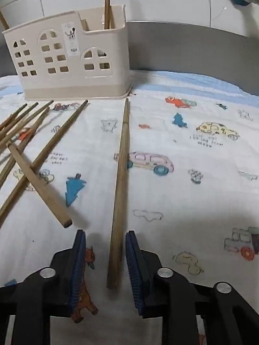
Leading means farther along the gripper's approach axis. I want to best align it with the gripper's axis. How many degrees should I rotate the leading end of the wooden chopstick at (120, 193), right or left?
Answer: Turn it left by 8 degrees.
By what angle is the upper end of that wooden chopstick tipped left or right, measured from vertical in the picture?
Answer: Right by 5 degrees.
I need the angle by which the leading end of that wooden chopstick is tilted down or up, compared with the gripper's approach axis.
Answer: Up by 37 degrees.
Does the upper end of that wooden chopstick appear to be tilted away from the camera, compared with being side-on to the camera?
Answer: Yes.
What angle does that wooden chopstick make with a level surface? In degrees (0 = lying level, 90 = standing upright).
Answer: 1 degree.
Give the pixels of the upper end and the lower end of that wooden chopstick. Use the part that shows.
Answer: (127, 98) and (111, 288)
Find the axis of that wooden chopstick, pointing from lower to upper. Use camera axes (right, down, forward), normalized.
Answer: (0.03, -0.73, 0.68)
